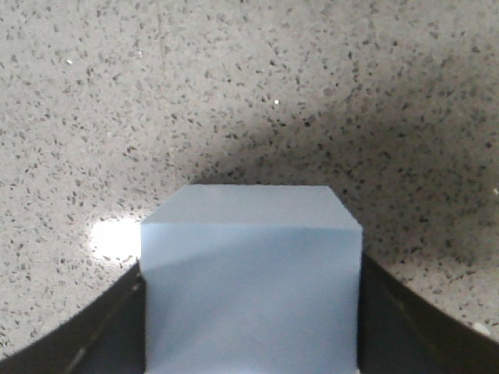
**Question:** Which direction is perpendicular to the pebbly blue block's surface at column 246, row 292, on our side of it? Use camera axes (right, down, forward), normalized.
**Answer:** [-0.04, 0.08, -1.00]

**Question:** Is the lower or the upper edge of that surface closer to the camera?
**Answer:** Upper

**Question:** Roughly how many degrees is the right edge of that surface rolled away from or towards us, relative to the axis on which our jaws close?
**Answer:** 1° towards

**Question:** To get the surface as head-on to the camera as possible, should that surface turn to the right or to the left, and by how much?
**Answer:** Turn it 3° right

